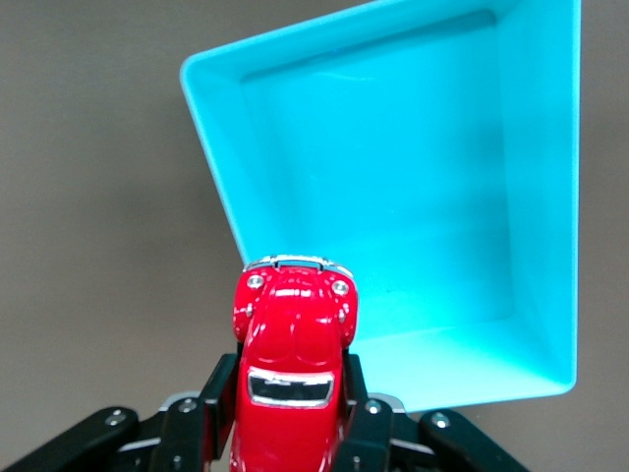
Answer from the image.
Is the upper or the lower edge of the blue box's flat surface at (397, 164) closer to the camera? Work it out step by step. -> Normal (right, down, forward): (-0.05, 0.38, -0.92)
Result: upper
